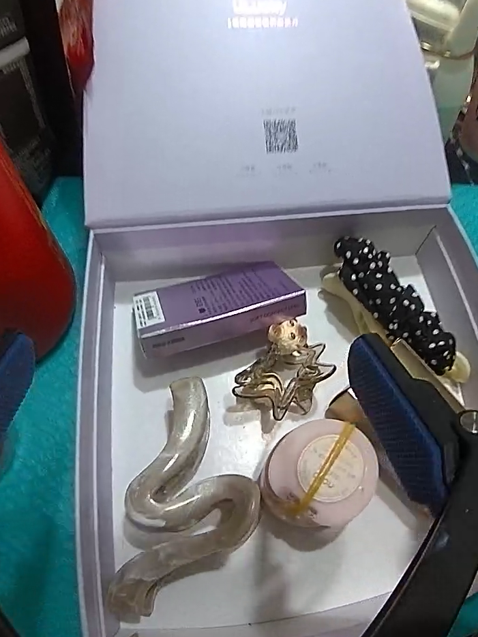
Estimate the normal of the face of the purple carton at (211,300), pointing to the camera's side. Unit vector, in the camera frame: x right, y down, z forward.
x=-0.13, y=-0.84, z=-0.53

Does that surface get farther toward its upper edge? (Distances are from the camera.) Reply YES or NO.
YES

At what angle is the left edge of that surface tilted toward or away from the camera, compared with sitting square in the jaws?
Away by 11 deg

